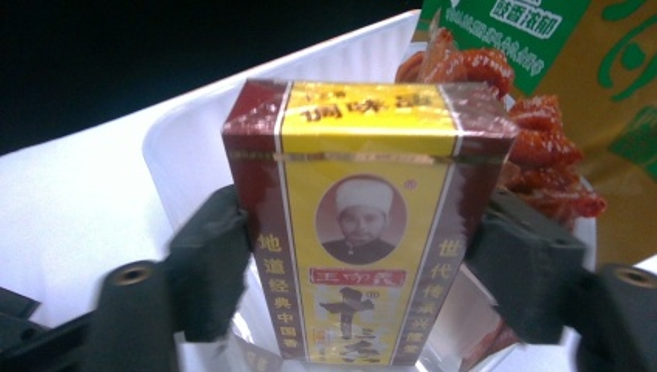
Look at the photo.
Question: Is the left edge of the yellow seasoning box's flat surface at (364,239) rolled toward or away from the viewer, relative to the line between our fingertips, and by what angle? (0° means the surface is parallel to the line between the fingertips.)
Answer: 3° away

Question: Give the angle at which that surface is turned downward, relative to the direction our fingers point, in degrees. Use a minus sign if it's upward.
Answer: 23

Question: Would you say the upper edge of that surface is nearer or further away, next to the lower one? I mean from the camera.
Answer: nearer

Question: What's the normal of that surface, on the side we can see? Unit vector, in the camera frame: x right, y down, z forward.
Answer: x=-0.05, y=0.65, z=-0.76

